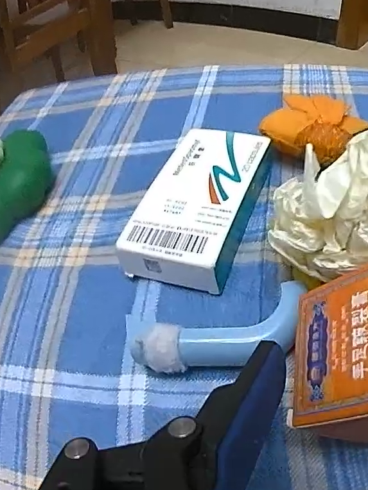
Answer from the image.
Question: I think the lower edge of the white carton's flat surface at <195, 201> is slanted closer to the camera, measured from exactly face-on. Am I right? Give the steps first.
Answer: Normal (right, down, forward): (-0.21, -0.64, -0.74)
Result: yes

